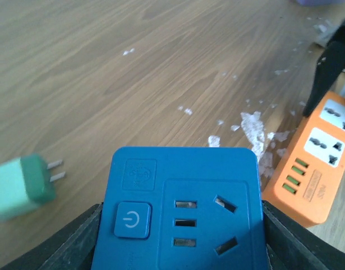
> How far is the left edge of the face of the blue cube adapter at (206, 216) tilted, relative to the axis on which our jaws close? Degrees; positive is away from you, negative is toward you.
4
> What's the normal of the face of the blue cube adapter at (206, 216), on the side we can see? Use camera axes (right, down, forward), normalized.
[-0.11, -0.41, -0.91]
